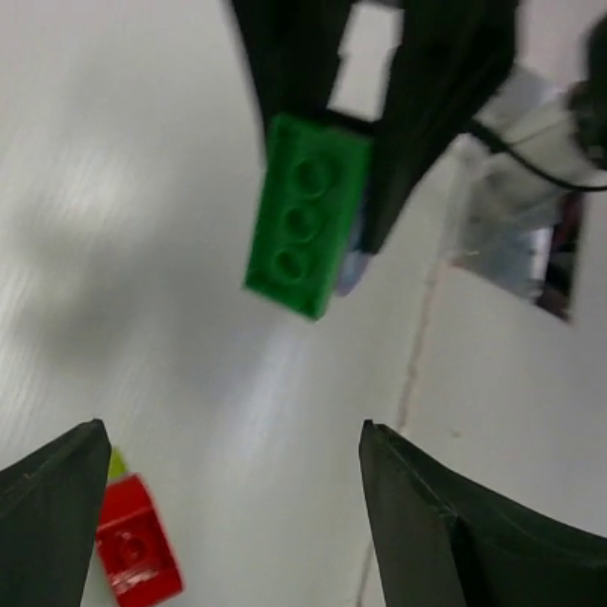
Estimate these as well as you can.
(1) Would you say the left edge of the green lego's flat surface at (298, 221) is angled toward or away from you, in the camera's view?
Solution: Away.
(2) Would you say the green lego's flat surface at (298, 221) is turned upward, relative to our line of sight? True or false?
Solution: False.
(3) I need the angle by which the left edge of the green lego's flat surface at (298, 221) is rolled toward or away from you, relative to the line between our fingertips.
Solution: Away by 30°.
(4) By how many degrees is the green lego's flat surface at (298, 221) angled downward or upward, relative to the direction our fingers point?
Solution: Up by 22°.
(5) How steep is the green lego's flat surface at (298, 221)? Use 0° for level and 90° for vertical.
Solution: 62°.
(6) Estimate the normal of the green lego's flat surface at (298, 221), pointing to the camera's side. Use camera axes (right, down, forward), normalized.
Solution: [-0.43, 0.33, -0.84]
